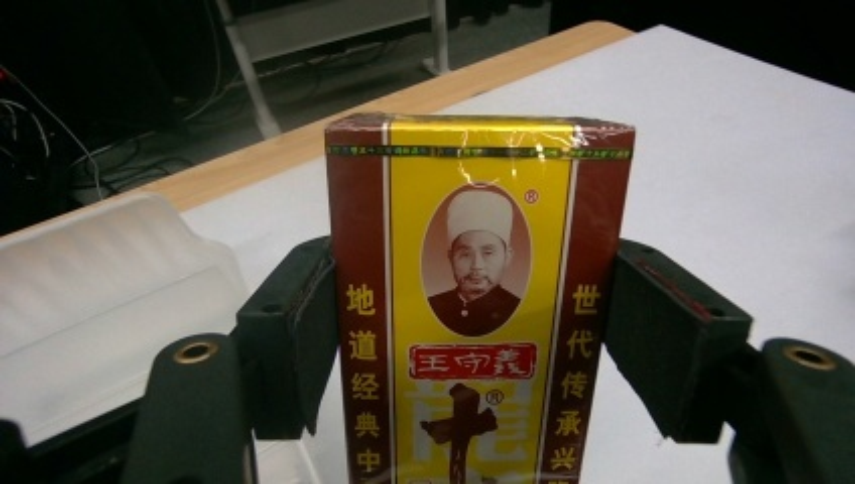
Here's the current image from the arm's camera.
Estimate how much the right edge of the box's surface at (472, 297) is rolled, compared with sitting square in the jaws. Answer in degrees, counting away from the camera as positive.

0

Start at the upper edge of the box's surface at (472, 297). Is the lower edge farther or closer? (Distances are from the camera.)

farther

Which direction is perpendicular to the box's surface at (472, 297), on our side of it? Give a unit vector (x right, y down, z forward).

(0.01, 0.28, -0.96)

